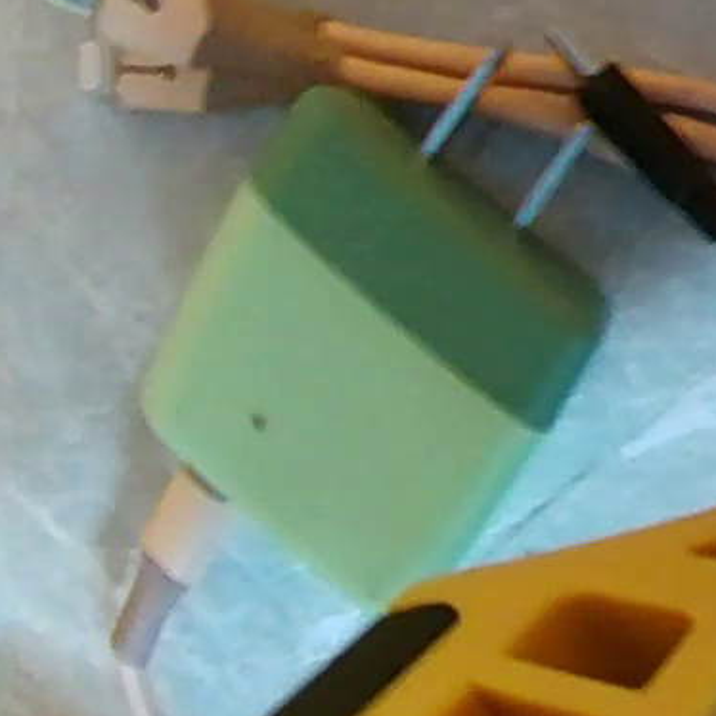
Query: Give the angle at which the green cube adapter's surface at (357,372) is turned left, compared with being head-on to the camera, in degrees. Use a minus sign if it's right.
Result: 16
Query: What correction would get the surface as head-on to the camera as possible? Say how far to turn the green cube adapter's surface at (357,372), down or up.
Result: Turn it up by 12 degrees.
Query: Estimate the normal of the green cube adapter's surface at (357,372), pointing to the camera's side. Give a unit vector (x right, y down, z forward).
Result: x=-0.27, y=0.19, z=-0.95
